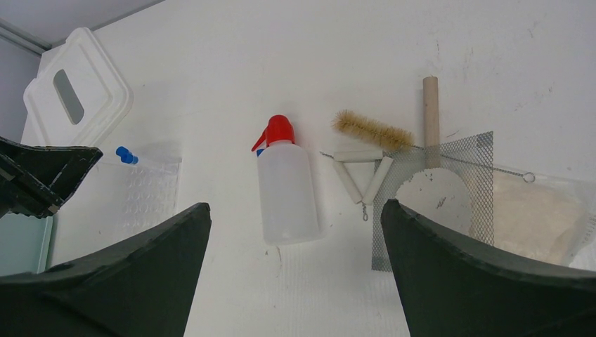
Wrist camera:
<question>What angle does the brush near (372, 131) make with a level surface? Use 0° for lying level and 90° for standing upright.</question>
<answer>2 degrees</answer>
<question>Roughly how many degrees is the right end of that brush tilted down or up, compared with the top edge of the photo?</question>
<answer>20 degrees down</answer>
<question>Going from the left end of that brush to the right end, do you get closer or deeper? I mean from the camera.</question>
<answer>closer</answer>
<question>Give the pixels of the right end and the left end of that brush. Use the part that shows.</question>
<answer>(412, 146) and (335, 118)</answer>
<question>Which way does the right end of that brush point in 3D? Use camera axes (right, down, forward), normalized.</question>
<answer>[0.79, 0.38, -0.49]</answer>
